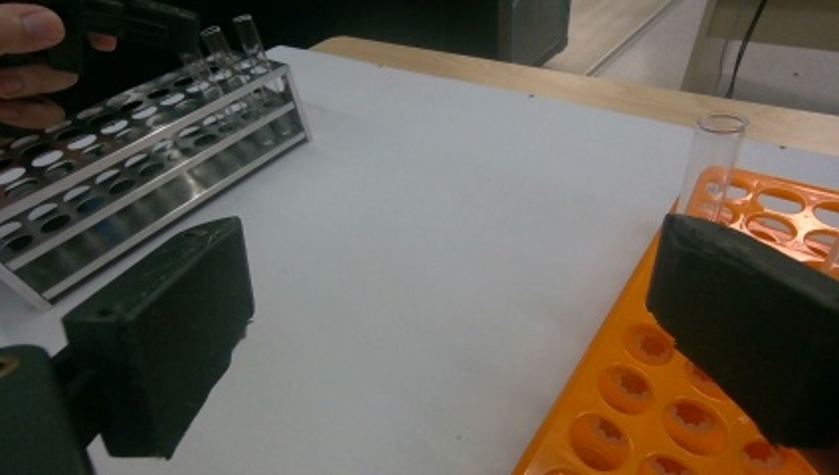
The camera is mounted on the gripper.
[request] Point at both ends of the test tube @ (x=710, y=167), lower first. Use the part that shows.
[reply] (x=697, y=218) and (x=724, y=113)
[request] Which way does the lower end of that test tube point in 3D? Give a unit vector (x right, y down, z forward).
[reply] (0.20, 0.76, 0.62)
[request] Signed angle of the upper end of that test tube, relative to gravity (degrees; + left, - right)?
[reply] 6
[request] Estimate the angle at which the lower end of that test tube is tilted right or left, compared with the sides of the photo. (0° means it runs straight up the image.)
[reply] 14 degrees left.
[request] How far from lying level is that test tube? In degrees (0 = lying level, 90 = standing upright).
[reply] 84 degrees.
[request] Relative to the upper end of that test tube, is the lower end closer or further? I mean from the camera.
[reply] Further.
